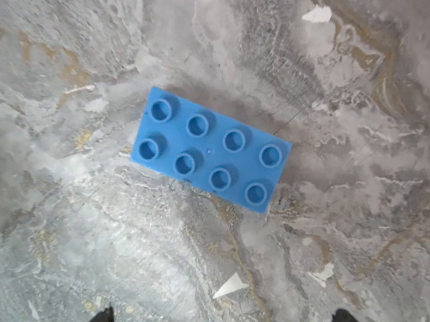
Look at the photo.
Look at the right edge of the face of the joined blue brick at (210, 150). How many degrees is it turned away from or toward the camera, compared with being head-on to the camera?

5° toward the camera

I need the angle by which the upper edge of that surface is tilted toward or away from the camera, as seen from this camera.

4° toward the camera

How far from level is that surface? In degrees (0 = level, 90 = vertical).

1°

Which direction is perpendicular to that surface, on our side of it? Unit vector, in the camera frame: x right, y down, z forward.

x=-0.06, y=0.11, z=-0.99

